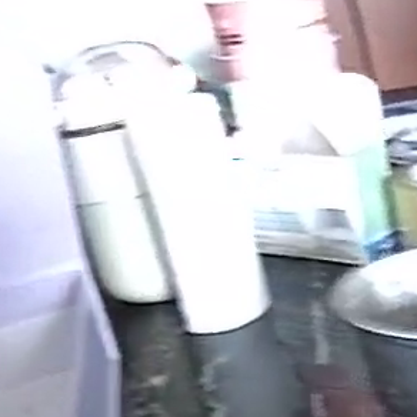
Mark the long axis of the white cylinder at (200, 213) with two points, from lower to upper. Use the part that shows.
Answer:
(232, 329) and (164, 98)
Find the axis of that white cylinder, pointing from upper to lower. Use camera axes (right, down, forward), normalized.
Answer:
[0.25, 0.93, 0.25]
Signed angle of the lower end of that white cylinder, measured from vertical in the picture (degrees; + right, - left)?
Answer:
16
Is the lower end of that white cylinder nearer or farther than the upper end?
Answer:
Farther
